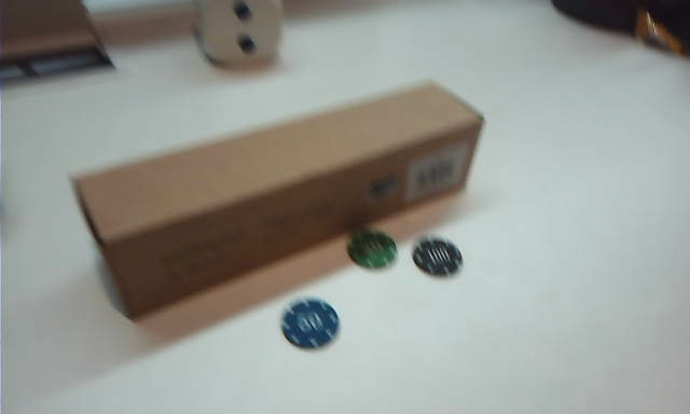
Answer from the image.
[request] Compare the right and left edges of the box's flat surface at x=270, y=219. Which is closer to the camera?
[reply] left
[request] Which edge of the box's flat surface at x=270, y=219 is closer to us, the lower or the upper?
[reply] upper
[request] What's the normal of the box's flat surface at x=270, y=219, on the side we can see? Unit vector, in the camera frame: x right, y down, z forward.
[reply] [0.54, 0.55, -0.64]
